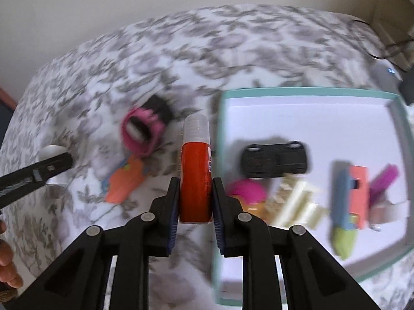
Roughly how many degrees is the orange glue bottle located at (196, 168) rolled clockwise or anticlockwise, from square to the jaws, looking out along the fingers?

Clockwise by 1 degree.

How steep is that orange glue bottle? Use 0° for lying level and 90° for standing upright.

5 degrees.

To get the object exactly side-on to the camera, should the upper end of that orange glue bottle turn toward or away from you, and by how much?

Turn it toward me by 21 degrees.

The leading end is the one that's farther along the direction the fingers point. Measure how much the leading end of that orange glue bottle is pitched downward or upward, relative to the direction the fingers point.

Upward by 46 degrees.

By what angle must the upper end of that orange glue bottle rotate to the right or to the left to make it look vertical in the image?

Turn it to the left by 1 degree.

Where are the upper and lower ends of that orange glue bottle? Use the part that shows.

(196, 113) and (195, 224)

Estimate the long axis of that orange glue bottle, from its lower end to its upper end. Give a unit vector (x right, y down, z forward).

(-0.02, -0.92, 0.40)

